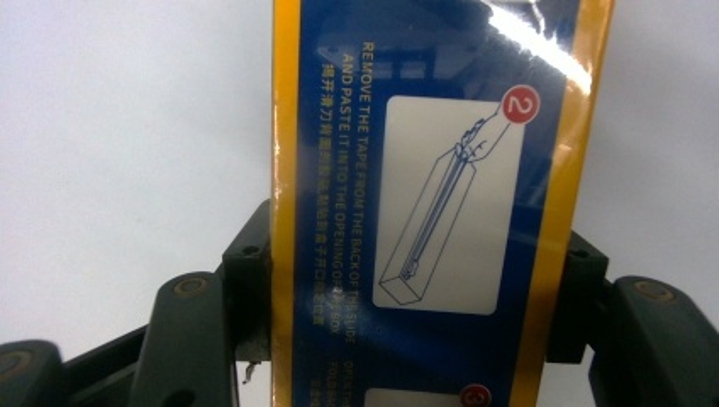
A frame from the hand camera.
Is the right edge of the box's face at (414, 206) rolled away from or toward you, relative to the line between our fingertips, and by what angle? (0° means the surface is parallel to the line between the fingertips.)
Toward by 4°.
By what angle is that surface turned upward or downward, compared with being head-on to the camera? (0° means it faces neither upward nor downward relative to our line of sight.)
Down by 12°.
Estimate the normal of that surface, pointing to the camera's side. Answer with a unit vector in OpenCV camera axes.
x=-0.07, y=0.21, z=-0.98
